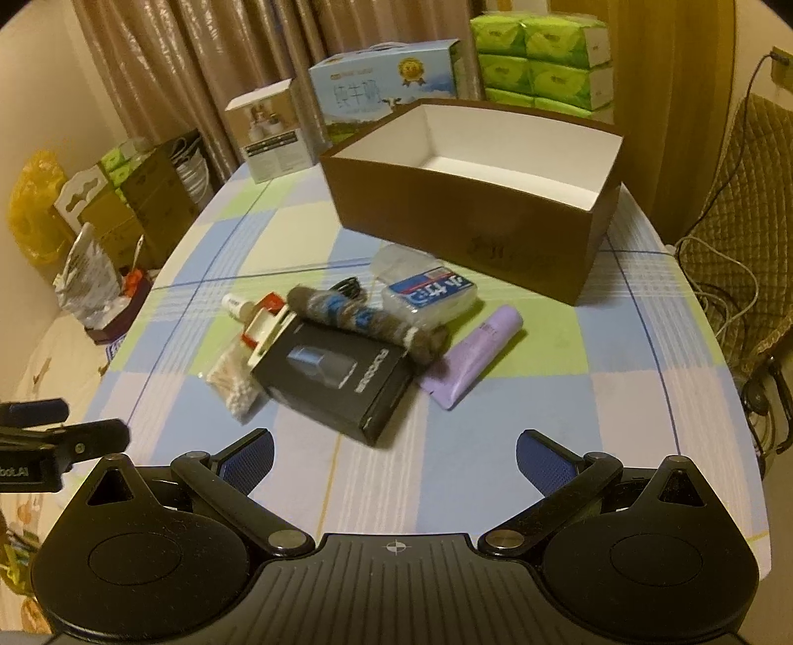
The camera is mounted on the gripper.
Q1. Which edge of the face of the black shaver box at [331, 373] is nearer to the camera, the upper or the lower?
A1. Lower.

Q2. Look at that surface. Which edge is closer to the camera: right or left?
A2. Right.

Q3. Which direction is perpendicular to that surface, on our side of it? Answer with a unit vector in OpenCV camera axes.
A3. x=-0.20, y=-0.64, z=-0.74

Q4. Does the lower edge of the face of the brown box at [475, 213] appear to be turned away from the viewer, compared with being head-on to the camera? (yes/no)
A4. Yes.

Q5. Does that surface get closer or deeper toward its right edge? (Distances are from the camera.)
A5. Closer.

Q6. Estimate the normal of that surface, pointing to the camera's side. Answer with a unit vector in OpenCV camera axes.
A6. x=-0.59, y=0.68, z=-0.42

